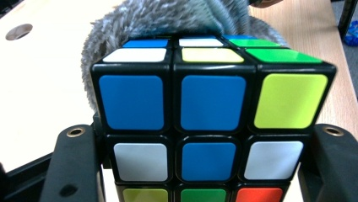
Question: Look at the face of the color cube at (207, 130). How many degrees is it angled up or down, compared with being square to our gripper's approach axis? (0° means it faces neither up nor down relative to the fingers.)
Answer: 10° down.

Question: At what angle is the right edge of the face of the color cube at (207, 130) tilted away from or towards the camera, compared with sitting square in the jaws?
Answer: 3° towards the camera.

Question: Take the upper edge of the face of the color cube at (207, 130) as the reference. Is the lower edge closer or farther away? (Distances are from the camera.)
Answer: Farther away.

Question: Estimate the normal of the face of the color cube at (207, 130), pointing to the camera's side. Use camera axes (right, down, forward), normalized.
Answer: (-0.05, 0.46, -0.89)

